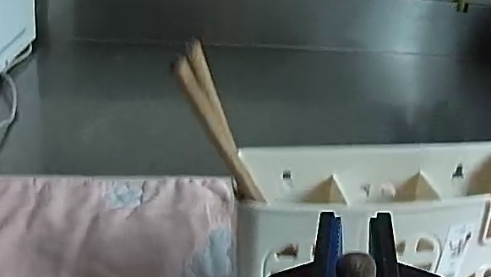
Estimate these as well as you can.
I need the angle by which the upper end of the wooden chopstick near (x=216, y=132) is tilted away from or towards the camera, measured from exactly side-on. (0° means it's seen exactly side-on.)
45° towards the camera
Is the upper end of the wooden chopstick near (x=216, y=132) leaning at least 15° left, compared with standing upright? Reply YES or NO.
YES
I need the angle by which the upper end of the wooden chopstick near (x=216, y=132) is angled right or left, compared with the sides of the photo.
30° left
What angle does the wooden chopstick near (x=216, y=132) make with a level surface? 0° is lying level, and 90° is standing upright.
58°
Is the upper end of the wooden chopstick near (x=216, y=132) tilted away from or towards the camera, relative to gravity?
Towards the camera
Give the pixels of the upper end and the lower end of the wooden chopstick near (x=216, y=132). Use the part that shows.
(x=176, y=60) and (x=259, y=203)
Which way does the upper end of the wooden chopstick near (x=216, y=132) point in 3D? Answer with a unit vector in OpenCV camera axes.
(-0.33, -0.62, -0.71)
